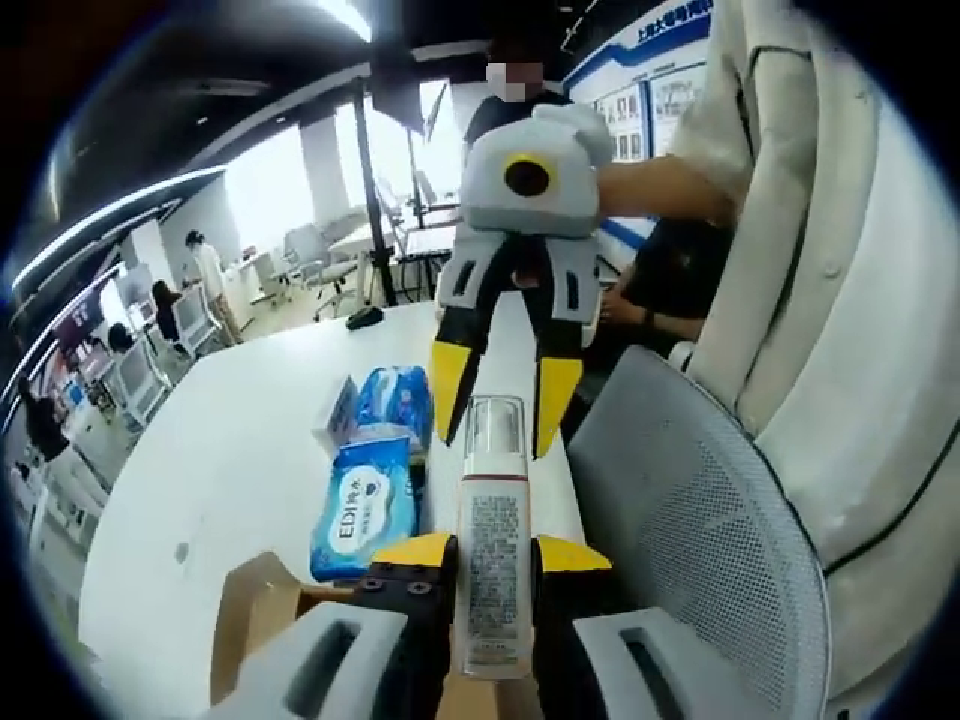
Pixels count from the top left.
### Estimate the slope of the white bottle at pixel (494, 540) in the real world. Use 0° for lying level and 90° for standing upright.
10°.

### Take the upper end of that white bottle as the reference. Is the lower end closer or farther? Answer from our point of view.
Closer.

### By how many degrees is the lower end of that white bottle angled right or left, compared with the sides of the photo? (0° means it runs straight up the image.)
0°.

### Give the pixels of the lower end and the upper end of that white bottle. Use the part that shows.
(493, 680) and (494, 396)

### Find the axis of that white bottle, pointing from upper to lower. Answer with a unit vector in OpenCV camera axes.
[-0.04, 0.70, -0.71]

